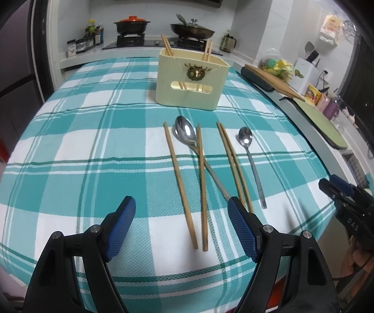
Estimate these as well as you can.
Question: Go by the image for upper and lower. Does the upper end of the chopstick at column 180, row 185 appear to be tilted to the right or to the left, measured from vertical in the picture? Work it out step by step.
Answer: Ends: upper column 165, row 121; lower column 197, row 249
Result: to the left

